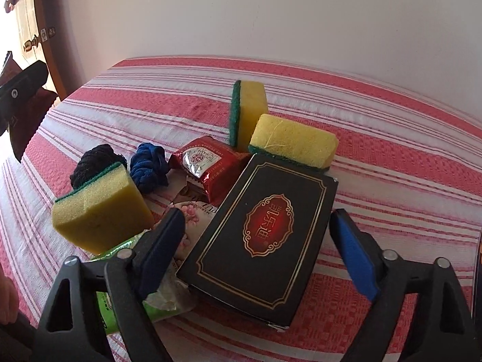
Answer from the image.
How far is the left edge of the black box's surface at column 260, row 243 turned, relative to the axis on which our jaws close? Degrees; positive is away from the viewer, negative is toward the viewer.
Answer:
-1
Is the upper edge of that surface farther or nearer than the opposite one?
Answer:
Farther
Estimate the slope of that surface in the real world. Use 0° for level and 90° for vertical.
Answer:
3 degrees
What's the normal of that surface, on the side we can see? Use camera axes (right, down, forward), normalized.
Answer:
x=-0.03, y=-0.61, z=-0.79
